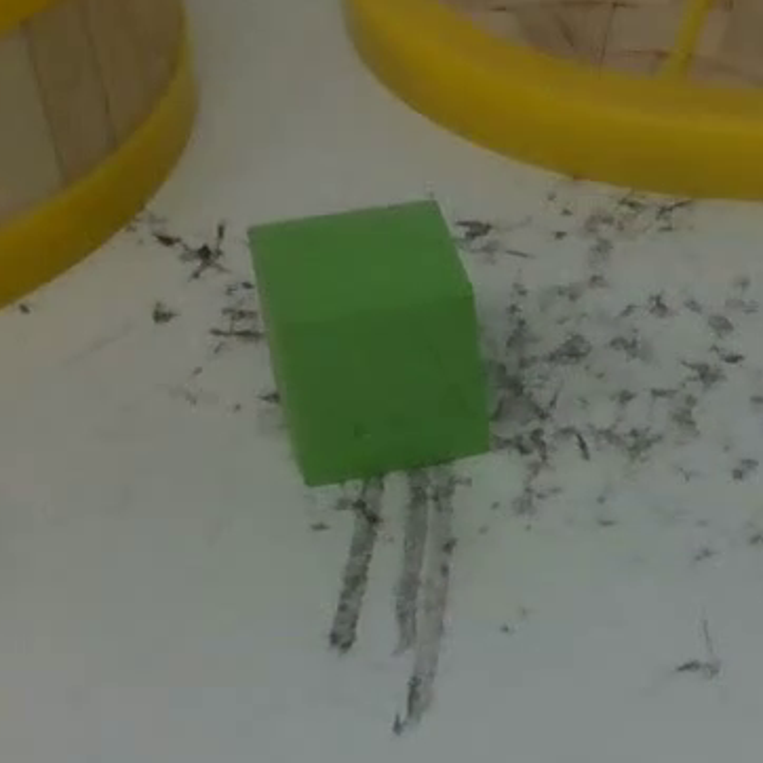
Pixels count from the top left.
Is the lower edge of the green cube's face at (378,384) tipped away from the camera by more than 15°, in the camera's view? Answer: yes
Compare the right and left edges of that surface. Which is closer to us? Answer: left
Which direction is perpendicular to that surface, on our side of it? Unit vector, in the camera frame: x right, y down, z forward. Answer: x=0.16, y=0.54, z=-0.83
